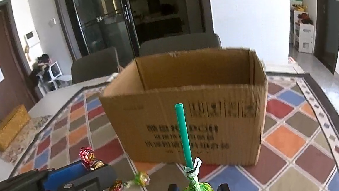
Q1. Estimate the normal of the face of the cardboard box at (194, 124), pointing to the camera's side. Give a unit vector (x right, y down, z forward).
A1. [-0.26, 0.55, -0.80]

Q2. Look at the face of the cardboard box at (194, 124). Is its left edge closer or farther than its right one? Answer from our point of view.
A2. farther

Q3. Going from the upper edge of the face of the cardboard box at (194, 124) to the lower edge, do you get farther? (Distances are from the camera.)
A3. yes

